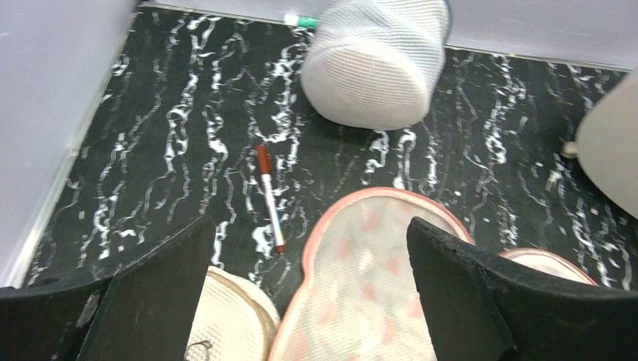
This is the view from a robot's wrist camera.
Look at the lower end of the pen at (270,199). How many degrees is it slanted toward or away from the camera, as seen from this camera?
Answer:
toward by 21 degrees
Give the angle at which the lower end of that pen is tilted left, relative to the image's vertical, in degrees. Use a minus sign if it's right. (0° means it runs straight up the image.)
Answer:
-11
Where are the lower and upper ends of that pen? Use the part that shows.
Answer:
(280,253) and (260,145)
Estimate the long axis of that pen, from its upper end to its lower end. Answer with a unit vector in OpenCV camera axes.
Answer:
[0.23, 0.90, -0.38]
